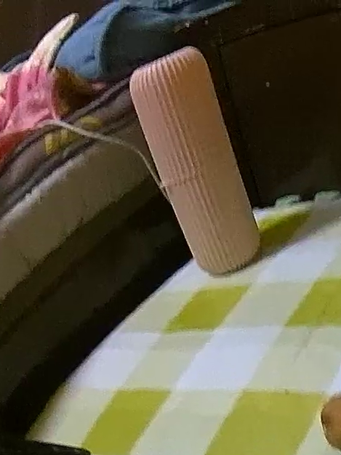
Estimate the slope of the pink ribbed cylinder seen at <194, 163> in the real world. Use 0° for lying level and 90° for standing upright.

88 degrees.

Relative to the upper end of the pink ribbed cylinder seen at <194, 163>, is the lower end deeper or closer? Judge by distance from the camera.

Deeper.

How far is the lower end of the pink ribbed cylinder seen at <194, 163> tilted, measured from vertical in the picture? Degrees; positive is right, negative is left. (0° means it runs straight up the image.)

21

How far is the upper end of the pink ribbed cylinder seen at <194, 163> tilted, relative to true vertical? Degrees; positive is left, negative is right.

-2

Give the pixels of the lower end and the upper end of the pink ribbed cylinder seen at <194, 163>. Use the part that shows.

<237, 268> and <157, 59>

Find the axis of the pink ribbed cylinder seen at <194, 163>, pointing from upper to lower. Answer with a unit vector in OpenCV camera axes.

x=0.44, y=0.86, z=0.27

